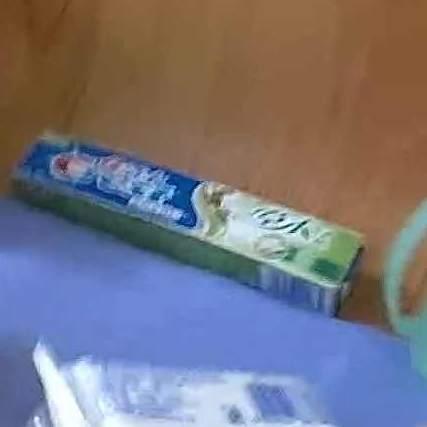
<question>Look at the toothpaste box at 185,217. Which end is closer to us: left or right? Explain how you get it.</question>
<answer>Ends: right 351,281; left 17,158
Axis, left to right (right, down, forward): [0.88, 0.32, -0.35]
Result: Right</answer>
